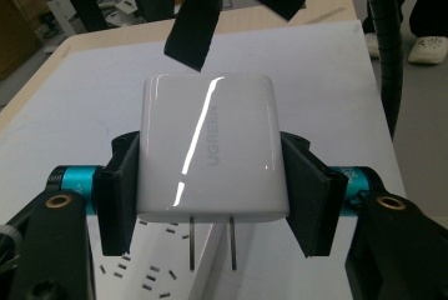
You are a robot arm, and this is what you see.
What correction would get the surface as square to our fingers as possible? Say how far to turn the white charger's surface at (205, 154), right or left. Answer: Turn it 3° right.
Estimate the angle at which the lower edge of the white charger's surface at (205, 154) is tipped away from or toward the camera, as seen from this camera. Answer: 20° toward the camera.
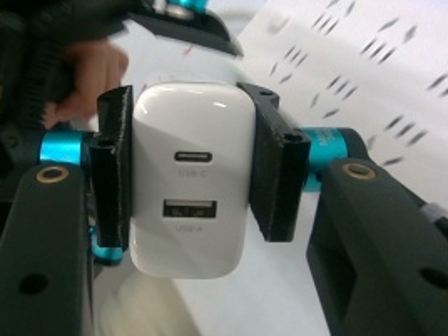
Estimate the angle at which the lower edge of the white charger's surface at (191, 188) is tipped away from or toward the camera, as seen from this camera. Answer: 22° away from the camera.
